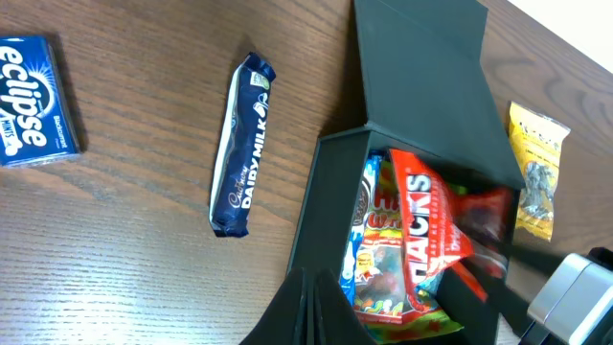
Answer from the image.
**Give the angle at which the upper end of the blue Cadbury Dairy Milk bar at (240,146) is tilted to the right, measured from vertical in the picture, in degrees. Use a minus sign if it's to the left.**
10

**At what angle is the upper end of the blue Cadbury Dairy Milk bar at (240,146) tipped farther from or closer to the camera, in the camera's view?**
farther by 8°

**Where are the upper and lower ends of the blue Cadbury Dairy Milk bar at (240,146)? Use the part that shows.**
(256,53) and (224,237)

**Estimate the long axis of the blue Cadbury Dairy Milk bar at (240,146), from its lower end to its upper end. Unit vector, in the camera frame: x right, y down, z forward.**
x=0.15, y=-0.99, z=0.08

